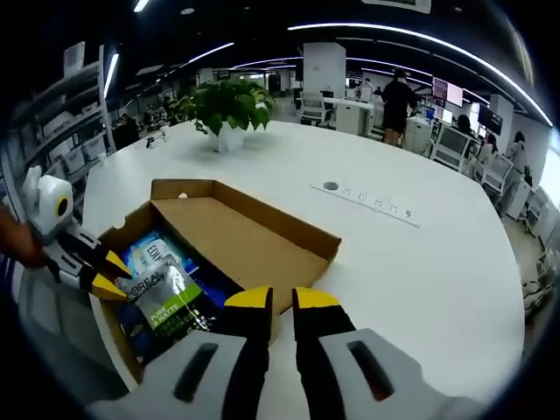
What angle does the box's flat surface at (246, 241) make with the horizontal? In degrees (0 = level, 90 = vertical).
30 deg.
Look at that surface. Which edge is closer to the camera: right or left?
Left.
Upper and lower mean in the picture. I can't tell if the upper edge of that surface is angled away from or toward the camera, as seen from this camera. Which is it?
Away.
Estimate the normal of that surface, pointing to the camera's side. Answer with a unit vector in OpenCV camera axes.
(0.29, -0.92, -0.24)
